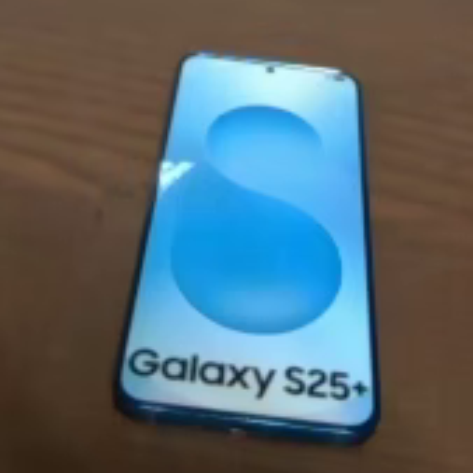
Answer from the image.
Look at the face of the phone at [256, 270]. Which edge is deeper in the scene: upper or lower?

The upper edge.

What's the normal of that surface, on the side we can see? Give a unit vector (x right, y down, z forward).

(0.11, -0.65, -0.75)

